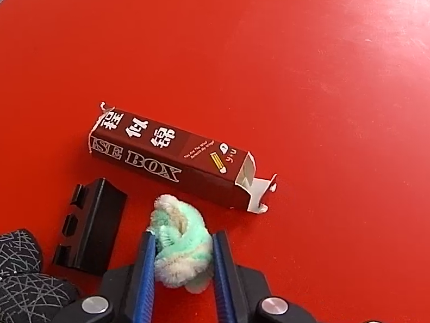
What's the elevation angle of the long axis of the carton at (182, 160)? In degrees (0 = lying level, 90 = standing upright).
1°
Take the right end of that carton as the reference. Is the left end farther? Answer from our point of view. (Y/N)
Y
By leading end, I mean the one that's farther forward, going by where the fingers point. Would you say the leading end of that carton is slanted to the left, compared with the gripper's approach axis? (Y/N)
Y
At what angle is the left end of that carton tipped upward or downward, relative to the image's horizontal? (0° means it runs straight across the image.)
Up by 22°
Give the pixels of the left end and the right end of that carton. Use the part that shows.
(91, 124) and (273, 197)
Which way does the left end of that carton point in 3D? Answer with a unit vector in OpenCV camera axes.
(-0.90, -0.35, 0.26)
